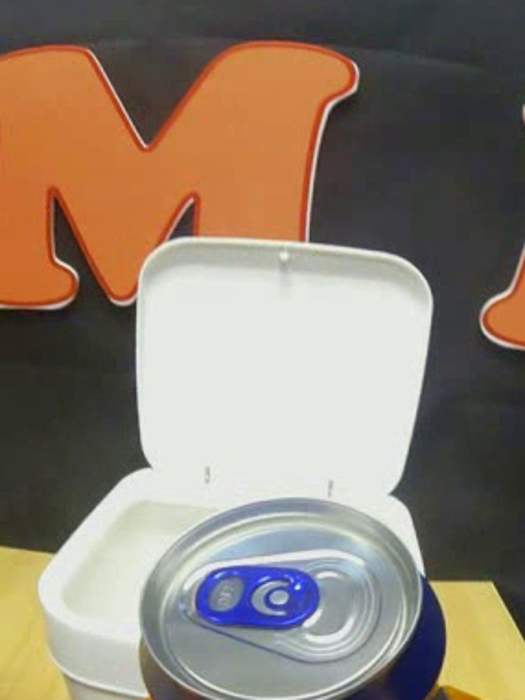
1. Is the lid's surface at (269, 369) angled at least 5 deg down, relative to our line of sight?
yes
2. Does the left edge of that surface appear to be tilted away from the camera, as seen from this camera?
yes
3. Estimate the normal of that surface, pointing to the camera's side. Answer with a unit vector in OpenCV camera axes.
[-0.18, 0.21, -0.96]
